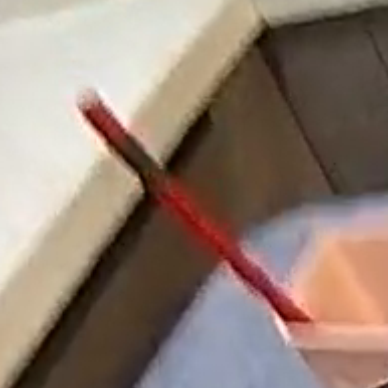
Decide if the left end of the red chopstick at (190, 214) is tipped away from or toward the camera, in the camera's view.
toward the camera

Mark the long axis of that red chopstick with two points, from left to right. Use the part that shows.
(79, 99) and (306, 325)

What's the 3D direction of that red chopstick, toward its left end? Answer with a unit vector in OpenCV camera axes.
[-0.68, -0.68, -0.28]

